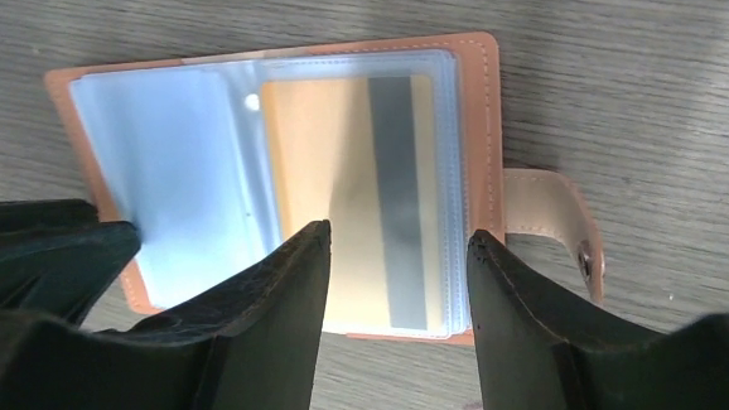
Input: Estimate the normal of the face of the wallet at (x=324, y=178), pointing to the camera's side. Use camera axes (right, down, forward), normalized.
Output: (-0.28, 0.36, -0.89)
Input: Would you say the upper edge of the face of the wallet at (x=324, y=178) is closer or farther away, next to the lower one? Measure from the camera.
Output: closer
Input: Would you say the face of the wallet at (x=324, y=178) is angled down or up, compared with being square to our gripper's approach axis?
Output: up
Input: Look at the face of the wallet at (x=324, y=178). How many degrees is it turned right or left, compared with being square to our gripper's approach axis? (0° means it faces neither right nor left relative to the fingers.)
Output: left by 14 deg
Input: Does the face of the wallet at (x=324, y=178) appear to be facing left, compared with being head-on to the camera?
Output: yep
